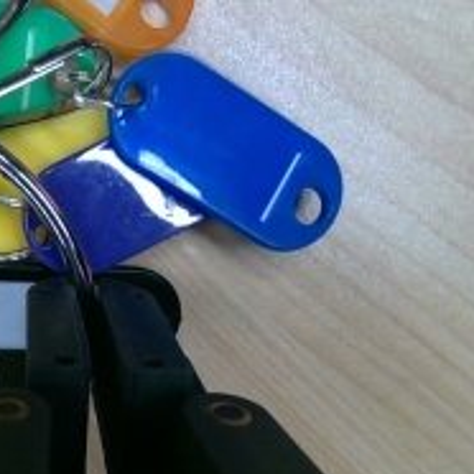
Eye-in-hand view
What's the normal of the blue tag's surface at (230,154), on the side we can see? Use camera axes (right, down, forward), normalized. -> x=0.32, y=0.10, z=-0.94
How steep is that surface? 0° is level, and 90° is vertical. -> 2 degrees
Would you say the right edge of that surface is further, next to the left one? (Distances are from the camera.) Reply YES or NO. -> YES
